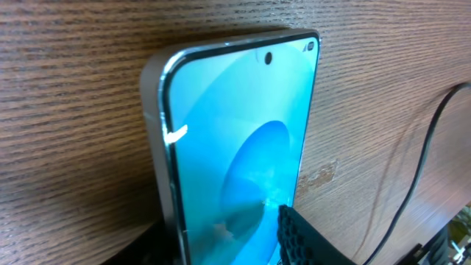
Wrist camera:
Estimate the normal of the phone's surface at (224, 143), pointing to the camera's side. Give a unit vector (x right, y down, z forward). (0.69, 0.34, -0.64)
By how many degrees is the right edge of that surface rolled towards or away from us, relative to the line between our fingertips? Away from us by 44°
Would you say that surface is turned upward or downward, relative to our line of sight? Downward
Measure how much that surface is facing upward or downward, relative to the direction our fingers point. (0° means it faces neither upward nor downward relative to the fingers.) Downward by 1°
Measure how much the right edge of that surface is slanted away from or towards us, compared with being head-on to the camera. Away from us by 45°
